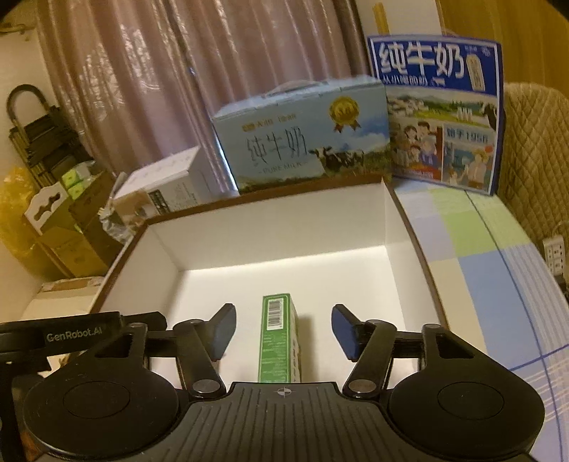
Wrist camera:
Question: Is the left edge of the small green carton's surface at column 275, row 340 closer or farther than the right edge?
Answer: Farther

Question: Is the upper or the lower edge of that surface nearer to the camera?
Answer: Lower

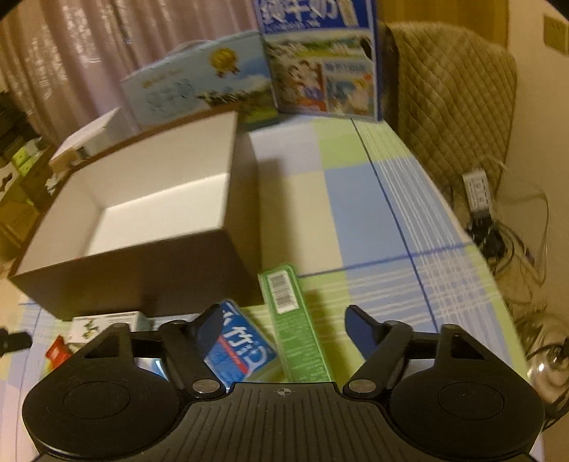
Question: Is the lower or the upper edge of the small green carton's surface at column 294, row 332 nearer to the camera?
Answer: Lower

